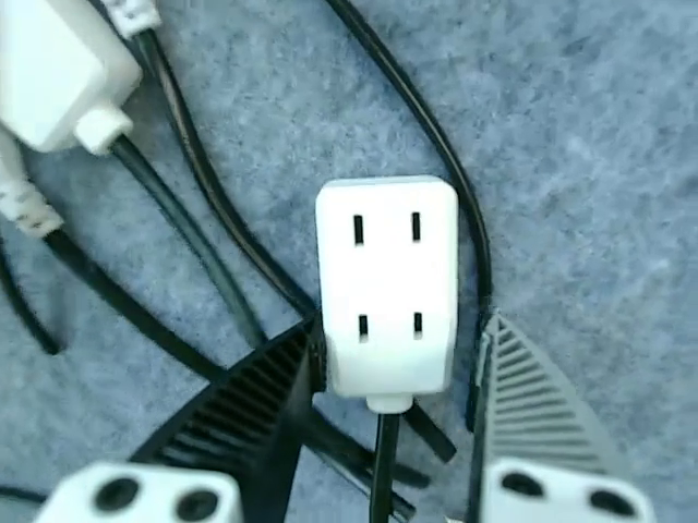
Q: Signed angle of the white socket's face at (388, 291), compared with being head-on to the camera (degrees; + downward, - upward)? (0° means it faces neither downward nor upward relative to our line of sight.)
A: 20
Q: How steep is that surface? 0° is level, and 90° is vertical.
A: 3 degrees
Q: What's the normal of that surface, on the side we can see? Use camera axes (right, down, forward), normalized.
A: x=-0.10, y=0.29, z=-0.95
